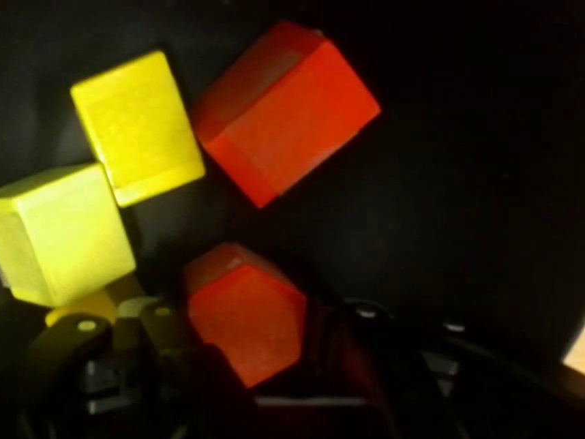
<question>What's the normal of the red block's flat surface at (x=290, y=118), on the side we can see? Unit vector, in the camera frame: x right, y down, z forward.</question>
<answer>(0.30, 0.36, -0.88)</answer>
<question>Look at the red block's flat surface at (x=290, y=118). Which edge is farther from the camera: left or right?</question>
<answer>right</answer>
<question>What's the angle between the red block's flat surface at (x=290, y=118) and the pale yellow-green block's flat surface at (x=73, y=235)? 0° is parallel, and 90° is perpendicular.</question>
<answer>28 deg</answer>
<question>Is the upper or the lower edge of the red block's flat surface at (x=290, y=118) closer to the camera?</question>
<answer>upper</answer>
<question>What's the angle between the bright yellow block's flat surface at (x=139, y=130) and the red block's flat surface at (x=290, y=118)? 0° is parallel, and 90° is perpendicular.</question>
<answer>11 deg</answer>
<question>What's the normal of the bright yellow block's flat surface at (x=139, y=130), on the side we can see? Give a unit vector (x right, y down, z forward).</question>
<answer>(0.37, 0.18, -0.91)</answer>
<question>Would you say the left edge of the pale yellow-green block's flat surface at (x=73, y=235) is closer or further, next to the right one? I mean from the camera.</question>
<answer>closer</answer>
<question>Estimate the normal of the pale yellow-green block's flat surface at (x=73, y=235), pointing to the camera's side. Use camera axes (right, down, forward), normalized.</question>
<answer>(0.69, 0.11, -0.72)</answer>
